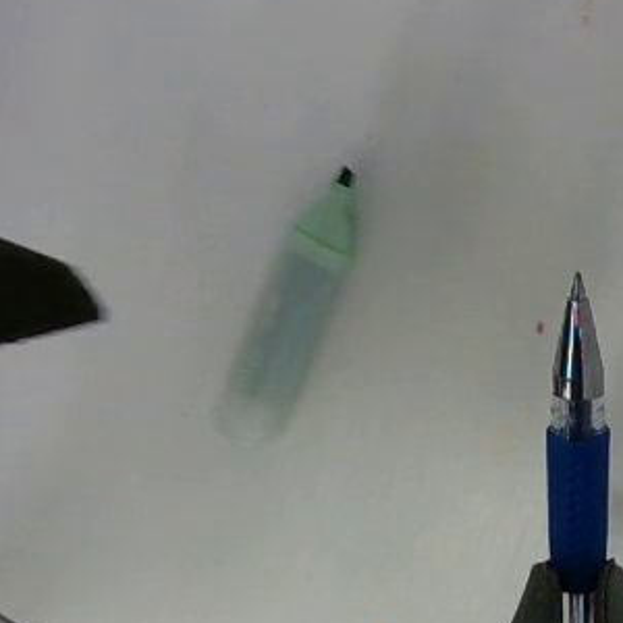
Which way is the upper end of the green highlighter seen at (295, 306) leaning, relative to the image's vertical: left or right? Right.
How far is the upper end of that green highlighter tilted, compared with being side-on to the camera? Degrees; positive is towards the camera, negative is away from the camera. 19
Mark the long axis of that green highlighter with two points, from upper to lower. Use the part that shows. (349, 168) and (243, 442)
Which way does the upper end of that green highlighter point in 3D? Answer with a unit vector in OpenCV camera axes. [0.36, -0.88, -0.31]
